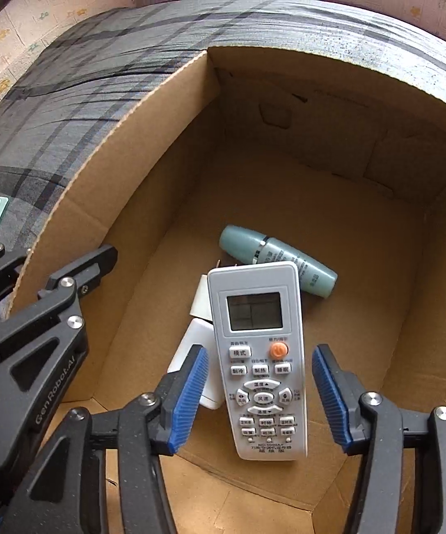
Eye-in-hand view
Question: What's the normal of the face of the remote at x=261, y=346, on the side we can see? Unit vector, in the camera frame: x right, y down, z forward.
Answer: (-0.27, 0.05, -0.96)

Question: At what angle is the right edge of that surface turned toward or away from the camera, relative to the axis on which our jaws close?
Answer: 7 degrees toward

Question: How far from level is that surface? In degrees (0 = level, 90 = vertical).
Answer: 21 degrees

